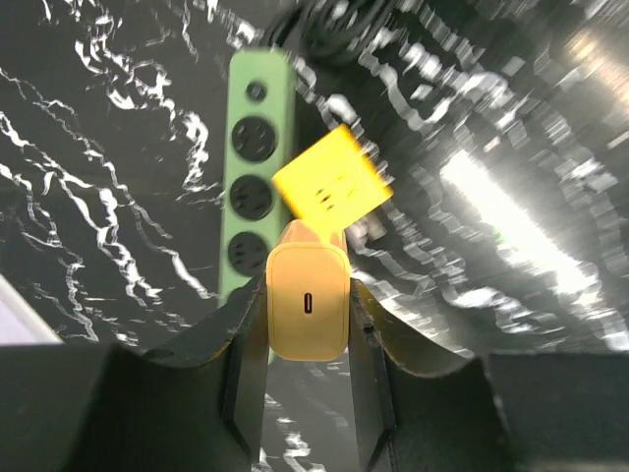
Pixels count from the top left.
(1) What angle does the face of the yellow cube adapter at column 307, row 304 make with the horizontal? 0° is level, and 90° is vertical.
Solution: 13°.
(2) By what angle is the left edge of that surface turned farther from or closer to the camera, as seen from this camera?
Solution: 4° farther.
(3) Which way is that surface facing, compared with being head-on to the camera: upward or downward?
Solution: Down.
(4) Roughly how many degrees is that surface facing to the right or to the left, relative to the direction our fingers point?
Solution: 2° left.
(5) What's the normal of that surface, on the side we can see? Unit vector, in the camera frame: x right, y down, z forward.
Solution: (-0.04, 0.29, -0.96)
